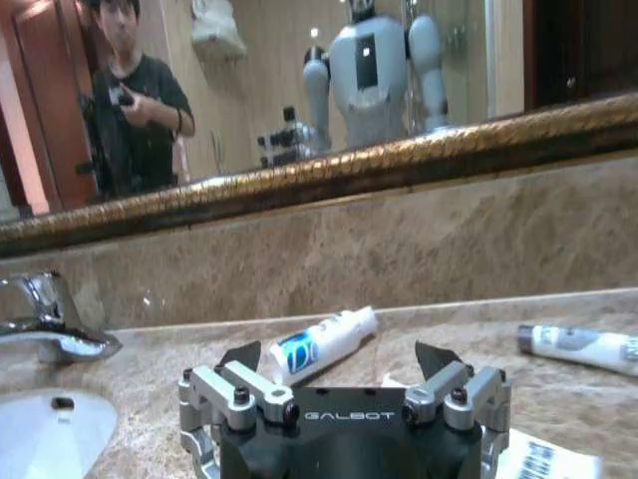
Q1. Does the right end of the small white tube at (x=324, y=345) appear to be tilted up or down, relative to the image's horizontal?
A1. up

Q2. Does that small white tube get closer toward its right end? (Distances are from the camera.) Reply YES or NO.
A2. NO

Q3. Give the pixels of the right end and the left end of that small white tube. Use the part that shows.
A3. (x=375, y=317) and (x=272, y=373)

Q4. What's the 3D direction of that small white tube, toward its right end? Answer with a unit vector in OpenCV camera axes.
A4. (0.82, -0.19, 0.54)

